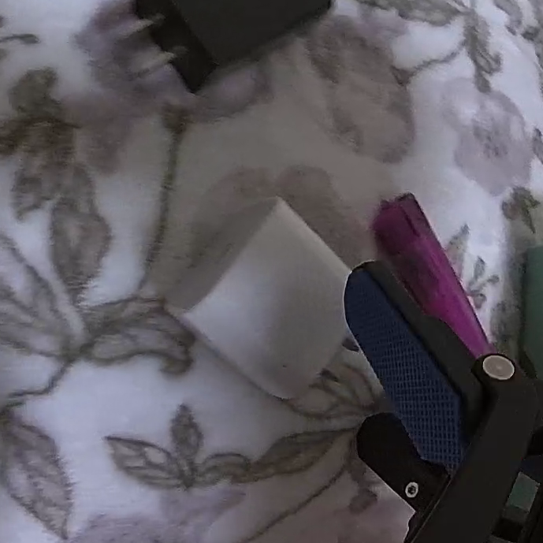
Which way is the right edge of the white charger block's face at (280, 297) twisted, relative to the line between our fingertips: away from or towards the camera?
Away
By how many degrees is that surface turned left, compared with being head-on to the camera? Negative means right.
-30
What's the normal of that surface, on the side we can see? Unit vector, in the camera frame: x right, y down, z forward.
(0.48, 0.01, -0.88)
